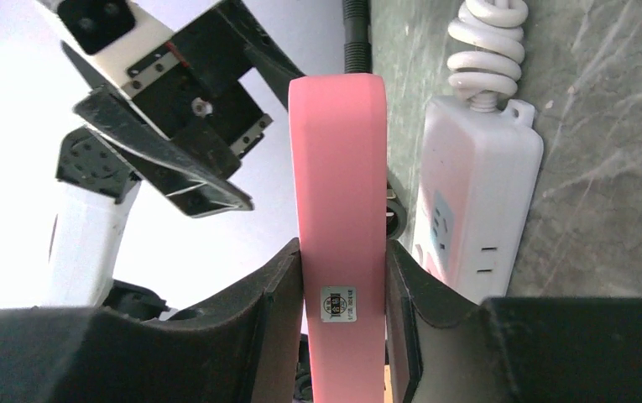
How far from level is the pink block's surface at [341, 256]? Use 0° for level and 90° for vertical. 84°.
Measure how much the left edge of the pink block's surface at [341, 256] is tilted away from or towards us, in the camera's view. Away by 2°.
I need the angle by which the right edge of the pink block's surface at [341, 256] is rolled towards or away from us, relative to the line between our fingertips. Away by 1°.
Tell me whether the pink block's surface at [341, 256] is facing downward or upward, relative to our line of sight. Down.
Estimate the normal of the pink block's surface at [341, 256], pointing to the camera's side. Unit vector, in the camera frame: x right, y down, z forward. (-0.09, 0.32, -0.94)
